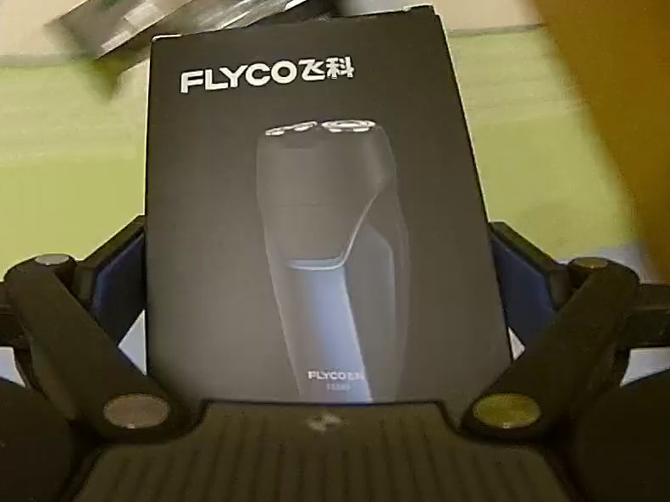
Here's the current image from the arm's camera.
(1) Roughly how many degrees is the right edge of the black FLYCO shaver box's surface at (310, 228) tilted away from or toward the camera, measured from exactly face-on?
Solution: Toward the camera by 2°
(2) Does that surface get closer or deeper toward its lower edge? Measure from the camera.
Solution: Closer
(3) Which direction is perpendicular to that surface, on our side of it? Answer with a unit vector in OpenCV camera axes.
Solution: x=-0.01, y=-0.26, z=-0.97
